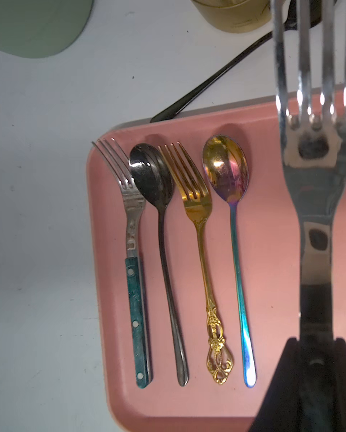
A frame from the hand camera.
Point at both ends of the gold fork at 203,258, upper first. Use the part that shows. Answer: 185,141 and 223,383
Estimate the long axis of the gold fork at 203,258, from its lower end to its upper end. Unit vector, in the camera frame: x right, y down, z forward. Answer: (-0.15, -0.99, 0.06)
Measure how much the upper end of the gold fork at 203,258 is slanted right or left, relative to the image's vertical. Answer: 9° left
